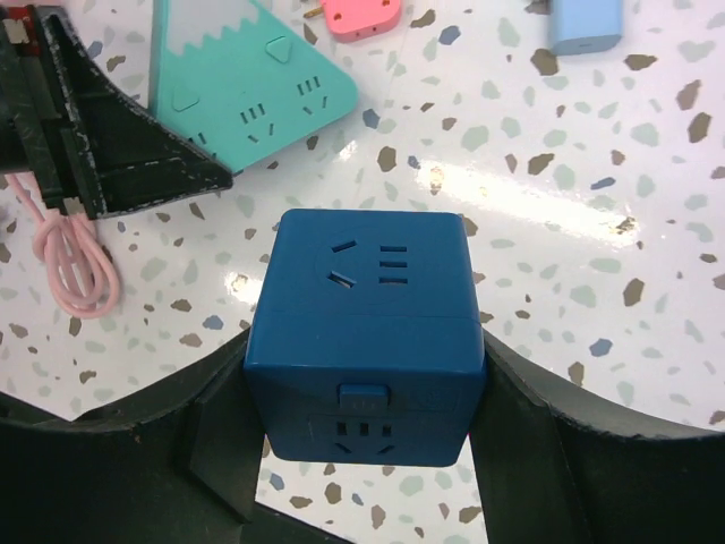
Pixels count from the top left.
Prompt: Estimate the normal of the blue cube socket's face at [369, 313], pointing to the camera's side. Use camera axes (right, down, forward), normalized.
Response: x=-0.01, y=-0.65, z=-0.76

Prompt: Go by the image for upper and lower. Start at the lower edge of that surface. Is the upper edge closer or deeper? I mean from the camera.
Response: Deeper.

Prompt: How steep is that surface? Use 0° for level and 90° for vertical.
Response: 46 degrees.

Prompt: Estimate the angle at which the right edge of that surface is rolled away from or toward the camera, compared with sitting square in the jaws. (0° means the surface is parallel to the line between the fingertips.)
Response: 0 degrees.

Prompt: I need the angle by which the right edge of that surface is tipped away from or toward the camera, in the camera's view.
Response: 0 degrees.

